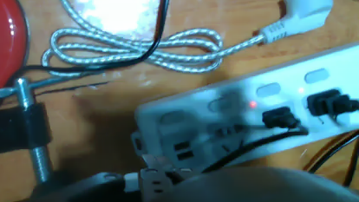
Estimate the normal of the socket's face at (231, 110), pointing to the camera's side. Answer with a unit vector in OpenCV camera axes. (0.13, 0.07, -0.99)
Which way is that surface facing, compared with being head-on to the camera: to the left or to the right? right
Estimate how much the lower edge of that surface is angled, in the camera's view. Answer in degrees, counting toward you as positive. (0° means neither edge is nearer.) -5
